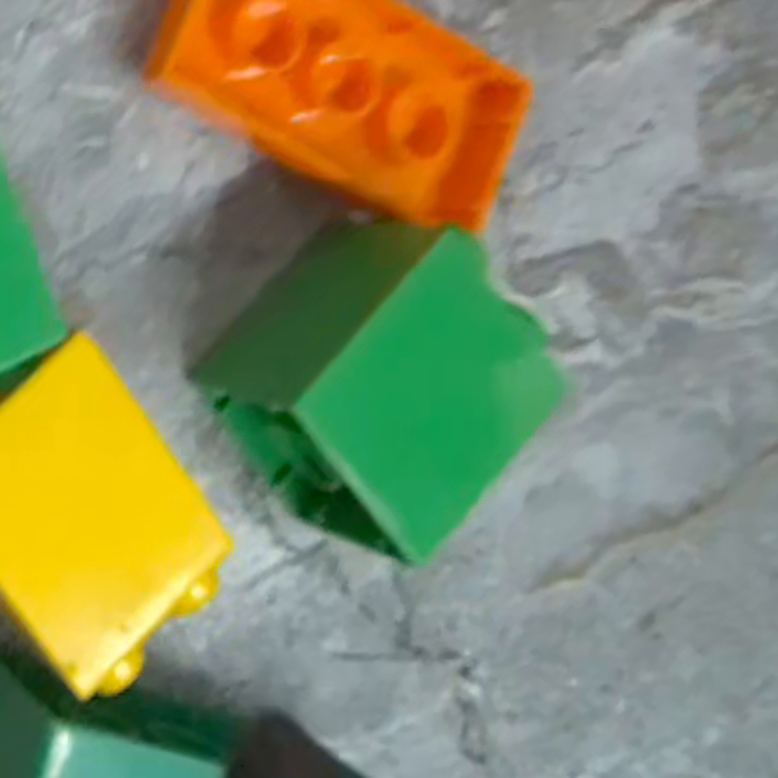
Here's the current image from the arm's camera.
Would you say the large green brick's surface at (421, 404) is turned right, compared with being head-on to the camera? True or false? true
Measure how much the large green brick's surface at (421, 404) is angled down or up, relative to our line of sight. 9° down
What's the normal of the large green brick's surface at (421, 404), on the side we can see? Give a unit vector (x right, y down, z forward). [0.58, 0.11, -0.81]
